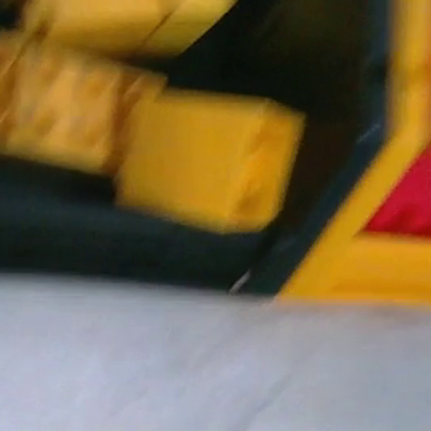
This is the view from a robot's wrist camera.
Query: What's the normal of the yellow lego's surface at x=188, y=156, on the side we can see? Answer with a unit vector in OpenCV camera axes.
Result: x=-0.50, y=-0.09, z=-0.86
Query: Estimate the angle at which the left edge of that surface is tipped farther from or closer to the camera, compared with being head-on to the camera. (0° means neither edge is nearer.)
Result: farther from the camera by 33 degrees
